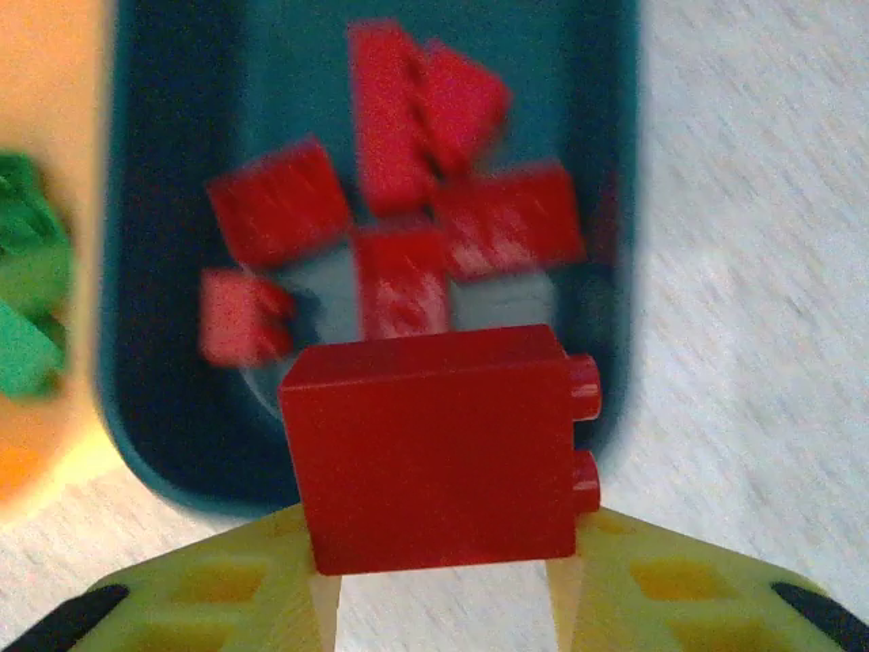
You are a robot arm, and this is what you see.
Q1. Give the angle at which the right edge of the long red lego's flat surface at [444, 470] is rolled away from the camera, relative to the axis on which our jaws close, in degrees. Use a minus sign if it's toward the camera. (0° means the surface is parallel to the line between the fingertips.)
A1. 2

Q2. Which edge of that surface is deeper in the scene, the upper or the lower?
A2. The lower edge

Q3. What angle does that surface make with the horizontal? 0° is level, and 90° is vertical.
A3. 21°

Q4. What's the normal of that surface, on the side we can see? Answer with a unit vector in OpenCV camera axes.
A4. (0.02, 0.29, -0.96)

